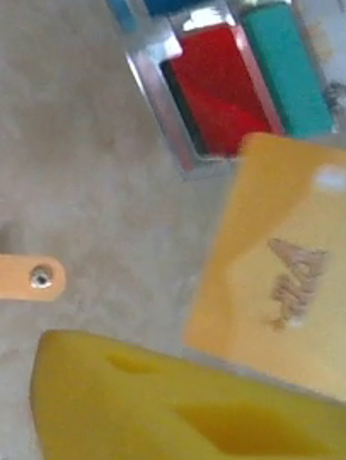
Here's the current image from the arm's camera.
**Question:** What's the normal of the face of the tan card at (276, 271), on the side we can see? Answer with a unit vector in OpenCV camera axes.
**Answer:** [-0.23, -0.07, -0.97]

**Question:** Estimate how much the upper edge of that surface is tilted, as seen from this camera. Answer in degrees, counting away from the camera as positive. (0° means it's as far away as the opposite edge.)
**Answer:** 2

